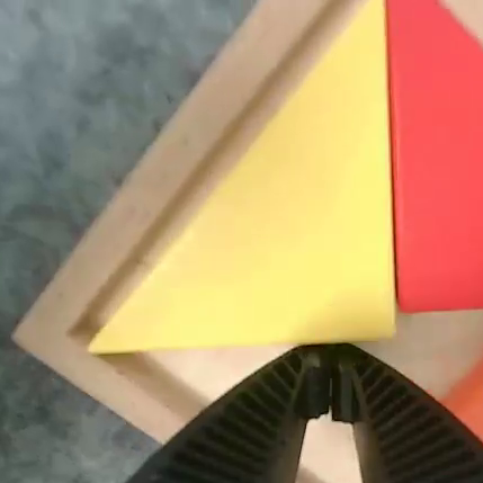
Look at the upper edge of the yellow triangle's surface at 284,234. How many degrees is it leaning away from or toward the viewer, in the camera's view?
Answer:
toward the viewer by 11 degrees
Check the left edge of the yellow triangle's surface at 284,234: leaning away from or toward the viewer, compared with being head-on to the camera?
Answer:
away from the viewer
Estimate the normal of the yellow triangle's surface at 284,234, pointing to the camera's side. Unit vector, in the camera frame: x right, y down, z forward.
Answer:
x=-0.25, y=0.21, z=-0.95
